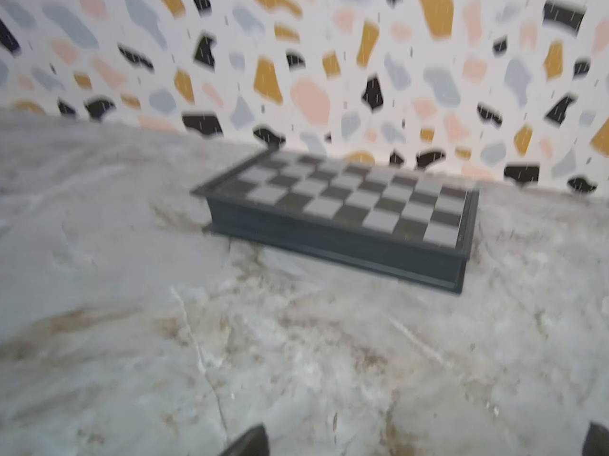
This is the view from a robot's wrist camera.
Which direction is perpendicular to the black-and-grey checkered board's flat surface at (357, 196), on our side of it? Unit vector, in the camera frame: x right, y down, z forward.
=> [-0.08, -0.84, -0.54]
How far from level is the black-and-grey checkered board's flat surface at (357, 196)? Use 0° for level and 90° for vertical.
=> 0 deg.
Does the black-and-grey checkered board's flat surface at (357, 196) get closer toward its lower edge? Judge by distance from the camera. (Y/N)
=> Y
